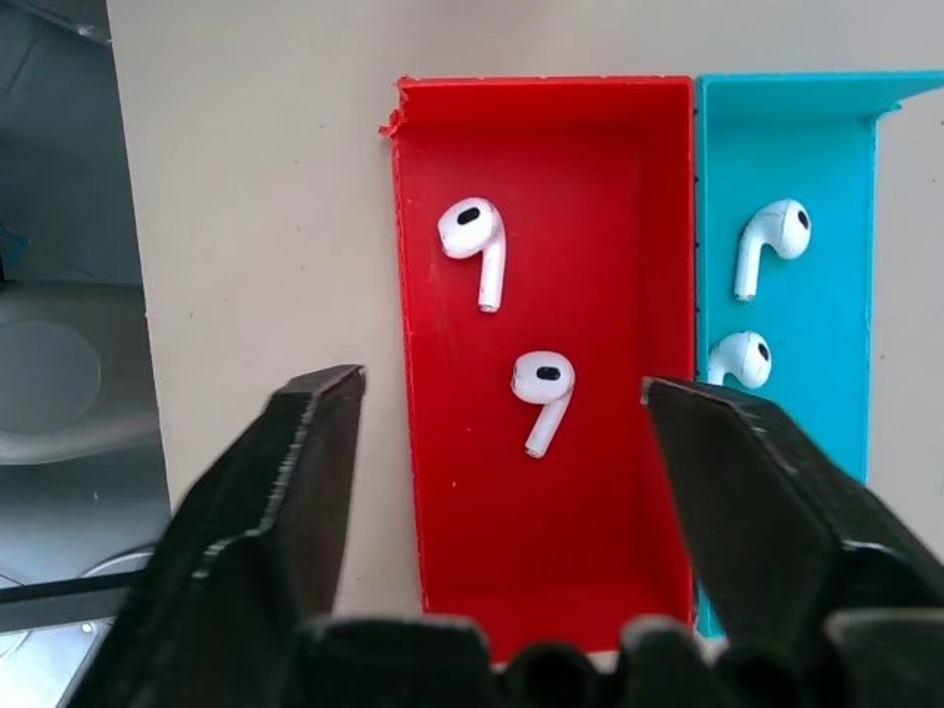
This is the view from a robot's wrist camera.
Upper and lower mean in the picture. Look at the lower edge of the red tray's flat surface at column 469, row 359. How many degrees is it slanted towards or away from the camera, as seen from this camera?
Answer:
6 degrees away
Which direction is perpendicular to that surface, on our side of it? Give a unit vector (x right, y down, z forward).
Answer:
x=0.11, y=0.10, z=-0.99
